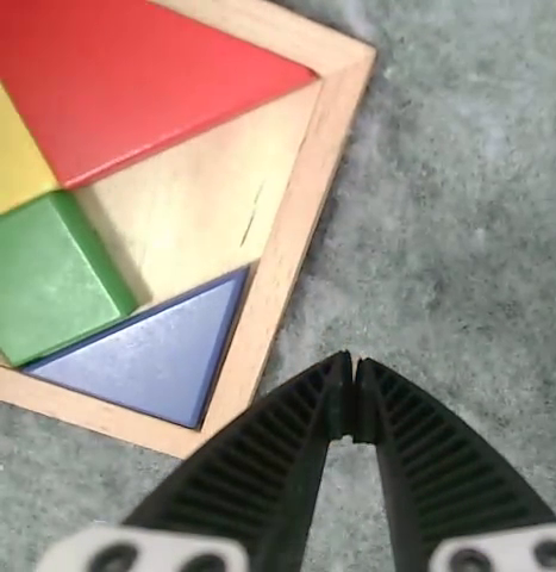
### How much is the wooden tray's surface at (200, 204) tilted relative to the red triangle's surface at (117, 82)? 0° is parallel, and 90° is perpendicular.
1 degree

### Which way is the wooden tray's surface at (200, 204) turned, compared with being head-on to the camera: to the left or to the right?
Left

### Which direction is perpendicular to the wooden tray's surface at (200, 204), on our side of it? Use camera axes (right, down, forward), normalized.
[-0.17, 0.23, -0.96]

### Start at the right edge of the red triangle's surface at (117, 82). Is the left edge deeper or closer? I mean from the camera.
Deeper

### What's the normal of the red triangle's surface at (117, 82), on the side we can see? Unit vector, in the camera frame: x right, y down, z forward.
[-0.17, 0.21, -0.96]

